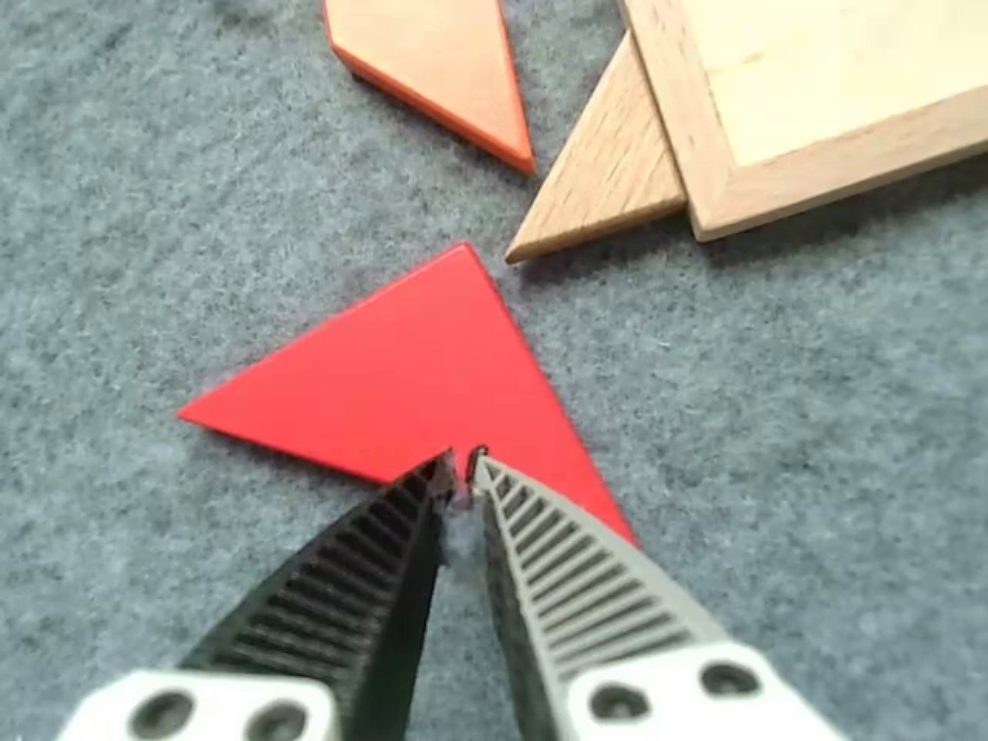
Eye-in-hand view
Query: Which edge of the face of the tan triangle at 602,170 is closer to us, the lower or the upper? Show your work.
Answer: Normal (right, down, forward): x=-0.13, y=-0.10, z=-0.99
Result: Lower
